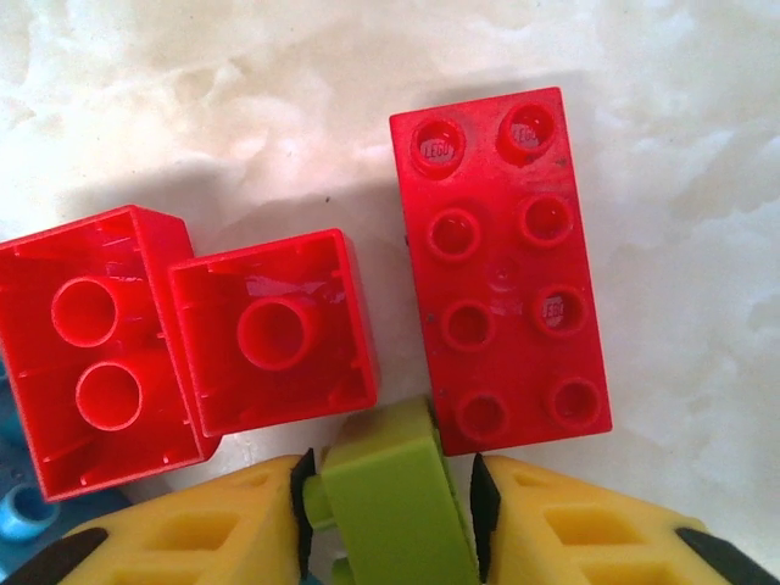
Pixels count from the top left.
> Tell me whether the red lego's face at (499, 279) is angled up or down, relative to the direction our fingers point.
up
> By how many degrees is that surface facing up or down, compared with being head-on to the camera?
down by 1°
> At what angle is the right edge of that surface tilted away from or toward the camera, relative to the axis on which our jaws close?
toward by 3°
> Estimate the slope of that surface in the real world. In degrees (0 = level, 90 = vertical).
1°
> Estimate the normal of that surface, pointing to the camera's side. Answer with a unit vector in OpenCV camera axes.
[-0.04, 0.04, -1.00]
